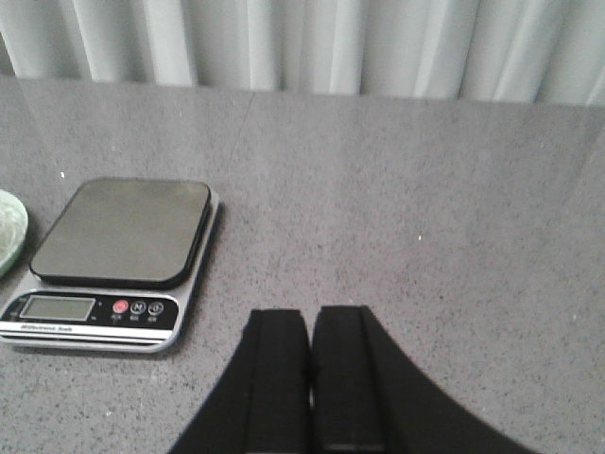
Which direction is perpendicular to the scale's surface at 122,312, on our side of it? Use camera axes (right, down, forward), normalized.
[0.02, -0.67, -0.74]
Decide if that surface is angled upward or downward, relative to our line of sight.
Up
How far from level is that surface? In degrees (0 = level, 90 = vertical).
7°
